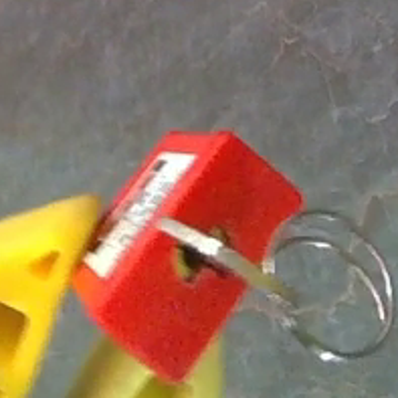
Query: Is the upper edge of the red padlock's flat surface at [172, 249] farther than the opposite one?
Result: no
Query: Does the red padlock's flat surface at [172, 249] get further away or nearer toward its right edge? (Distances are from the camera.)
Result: further away
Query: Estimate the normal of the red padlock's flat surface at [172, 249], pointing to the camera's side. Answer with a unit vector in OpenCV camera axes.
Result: x=0.30, y=0.15, z=-0.94
